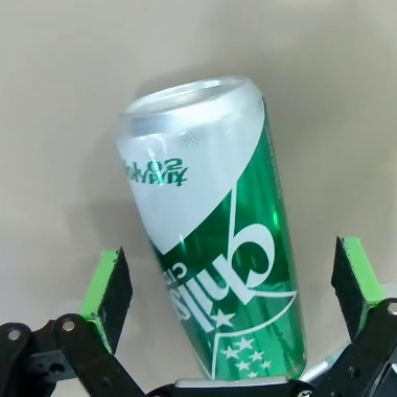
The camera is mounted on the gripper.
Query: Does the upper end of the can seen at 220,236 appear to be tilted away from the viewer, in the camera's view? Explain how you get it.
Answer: Ends: upper 184,84; lower 257,388
Axis, lower to upper (right, down, forward): x=-0.23, y=-0.90, z=-0.36
Result: No.
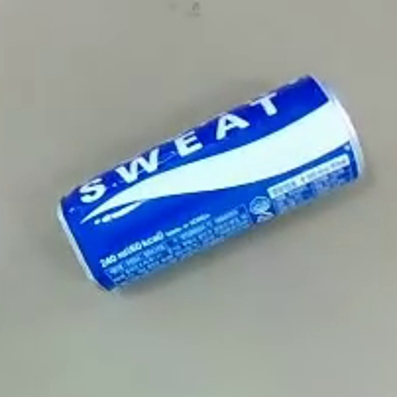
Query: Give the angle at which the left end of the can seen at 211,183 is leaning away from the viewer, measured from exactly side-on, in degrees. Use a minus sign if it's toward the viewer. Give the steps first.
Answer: Ends: left 75,254; right 349,116
Axis, right to left (right, down, forward): x=-0.89, y=0.46, z=0.04
Result: 1
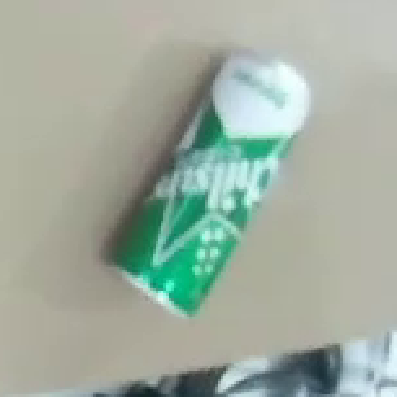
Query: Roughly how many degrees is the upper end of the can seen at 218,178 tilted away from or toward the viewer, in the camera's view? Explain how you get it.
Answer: Ends: upper 282,60; lower 149,294
Axis, lower to upper (right, down, forward): x=0.53, y=-0.84, z=0.10
Result: 8° away.
